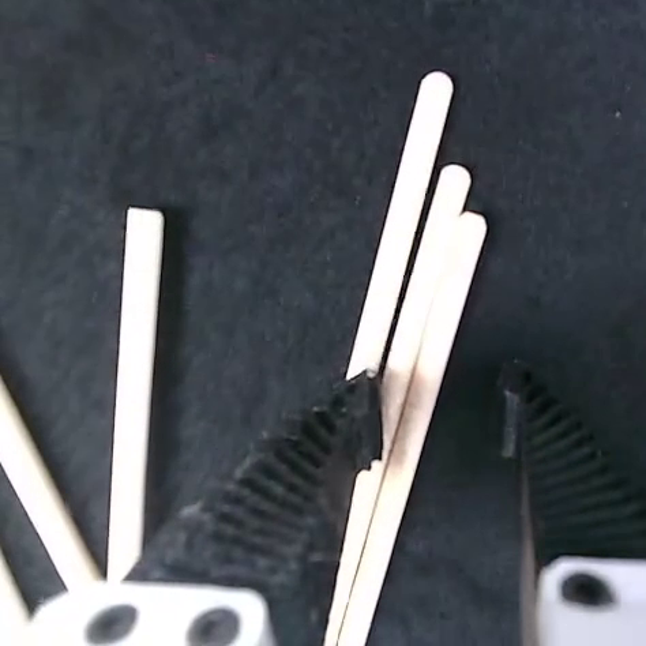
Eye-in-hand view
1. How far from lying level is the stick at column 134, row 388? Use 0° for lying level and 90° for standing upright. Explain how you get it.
Ends: lower column 123, row 580; upper column 144, row 209
Axis, upper to lower (right, down, forward): (-0.11, 0.97, 0.23)
Up: (-0.14, 0.22, -0.97)
Result: 0°.
